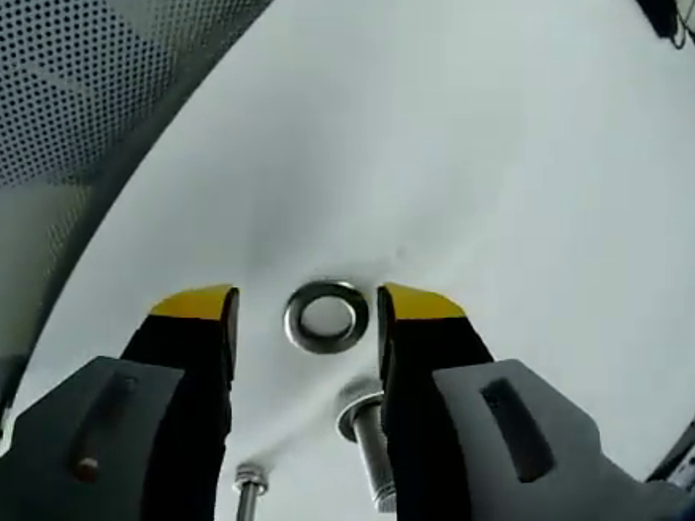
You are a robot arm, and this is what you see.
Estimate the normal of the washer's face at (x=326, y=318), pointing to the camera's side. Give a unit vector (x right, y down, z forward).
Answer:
(0.15, 0.23, -0.96)
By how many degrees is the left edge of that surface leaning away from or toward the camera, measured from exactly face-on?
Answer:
5 degrees toward the camera
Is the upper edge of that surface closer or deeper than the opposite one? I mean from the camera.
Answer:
Closer
